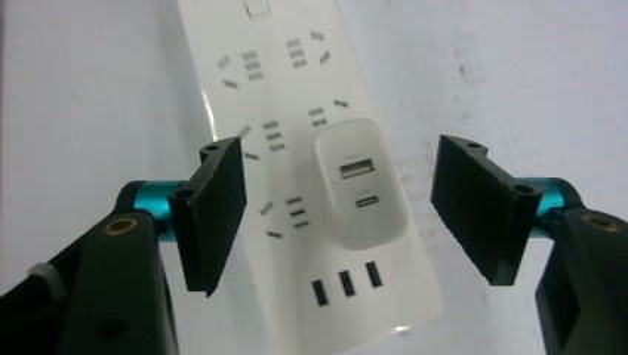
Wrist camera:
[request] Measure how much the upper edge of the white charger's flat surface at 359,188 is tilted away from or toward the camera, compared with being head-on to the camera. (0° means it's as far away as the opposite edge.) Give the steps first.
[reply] Normal (right, down, forward): [0.01, -0.15, -0.99]
Result: away by 7°
